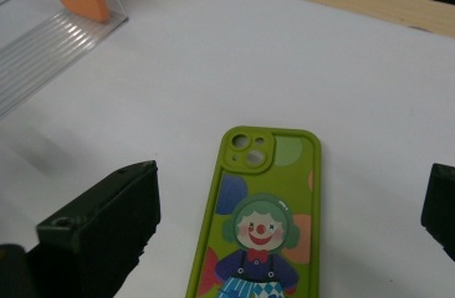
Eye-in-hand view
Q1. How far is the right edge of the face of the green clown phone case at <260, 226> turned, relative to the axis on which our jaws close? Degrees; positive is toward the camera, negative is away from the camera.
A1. 3

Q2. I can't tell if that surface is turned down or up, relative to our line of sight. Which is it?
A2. Up

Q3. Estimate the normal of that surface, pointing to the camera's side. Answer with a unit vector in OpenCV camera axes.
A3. [-0.16, -0.51, -0.84]

